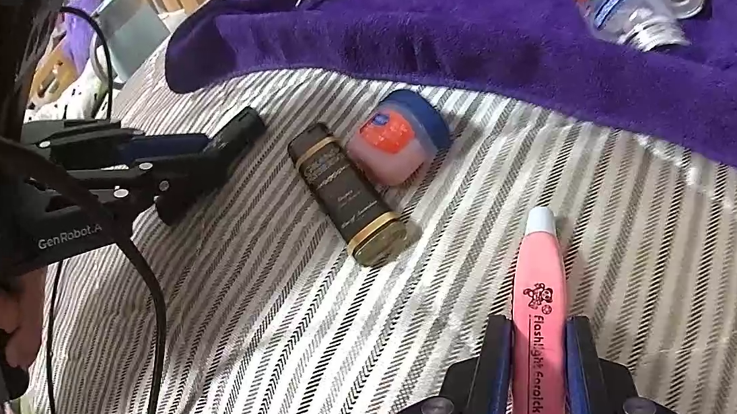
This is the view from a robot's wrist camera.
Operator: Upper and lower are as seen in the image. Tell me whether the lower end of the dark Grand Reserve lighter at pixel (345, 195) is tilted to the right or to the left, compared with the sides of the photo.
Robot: Right
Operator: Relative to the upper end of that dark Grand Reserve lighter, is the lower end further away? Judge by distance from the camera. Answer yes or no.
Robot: No
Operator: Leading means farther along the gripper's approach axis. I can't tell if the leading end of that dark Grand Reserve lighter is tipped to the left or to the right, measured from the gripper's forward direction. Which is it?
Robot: Left
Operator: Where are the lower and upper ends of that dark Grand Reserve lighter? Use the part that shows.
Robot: (390, 258) and (303, 131)
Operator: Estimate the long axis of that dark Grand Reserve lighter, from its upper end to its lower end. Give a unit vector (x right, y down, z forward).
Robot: [0.47, 0.62, -0.63]
